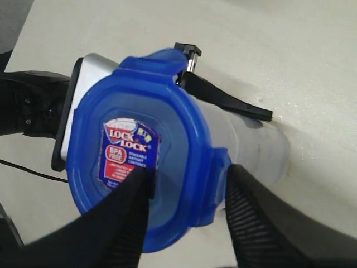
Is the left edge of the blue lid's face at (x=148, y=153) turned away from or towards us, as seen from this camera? Away.
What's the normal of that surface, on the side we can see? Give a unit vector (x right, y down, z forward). (-0.50, 0.01, -0.87)
